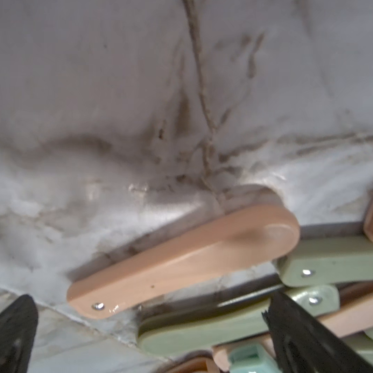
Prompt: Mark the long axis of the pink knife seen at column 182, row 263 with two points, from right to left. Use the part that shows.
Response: column 296, row 219 and column 67, row 306

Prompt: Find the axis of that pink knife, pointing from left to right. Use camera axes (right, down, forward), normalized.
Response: [0.91, -0.39, -0.10]

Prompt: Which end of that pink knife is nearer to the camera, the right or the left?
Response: right

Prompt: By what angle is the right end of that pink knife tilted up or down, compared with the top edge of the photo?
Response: up by 21 degrees

